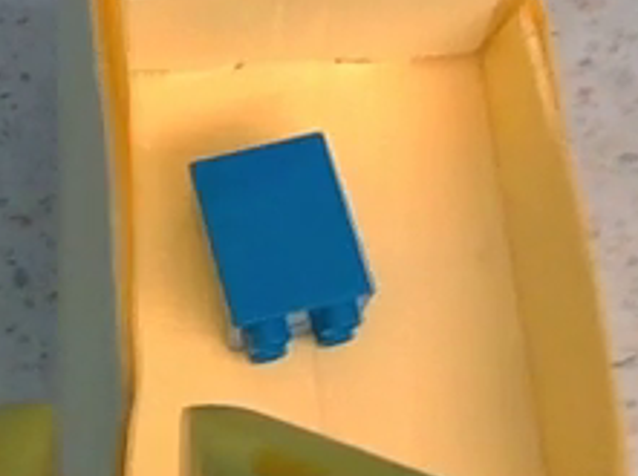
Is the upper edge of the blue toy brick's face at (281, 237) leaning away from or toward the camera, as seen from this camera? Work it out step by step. Normal (right, down, forward): [0.08, -0.27, -0.96]
Result: away from the camera
